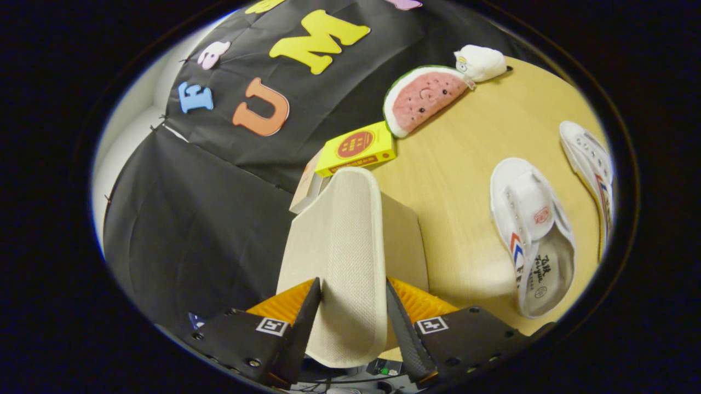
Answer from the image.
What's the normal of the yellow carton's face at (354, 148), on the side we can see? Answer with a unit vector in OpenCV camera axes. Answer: [-0.53, -0.44, -0.73]
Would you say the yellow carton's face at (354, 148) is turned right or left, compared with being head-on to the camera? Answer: left
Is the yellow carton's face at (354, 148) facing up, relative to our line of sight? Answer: yep
